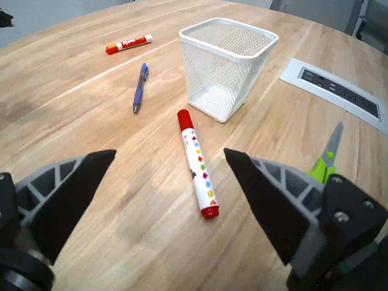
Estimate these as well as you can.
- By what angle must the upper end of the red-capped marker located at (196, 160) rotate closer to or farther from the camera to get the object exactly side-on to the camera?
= Turn it 31° closer to the camera.
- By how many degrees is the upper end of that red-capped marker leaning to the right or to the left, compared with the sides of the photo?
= 15° left.
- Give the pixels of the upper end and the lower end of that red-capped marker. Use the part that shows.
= (181, 109) and (211, 218)
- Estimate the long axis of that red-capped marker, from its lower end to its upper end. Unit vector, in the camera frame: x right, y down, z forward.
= x=-0.23, y=-0.81, z=0.54
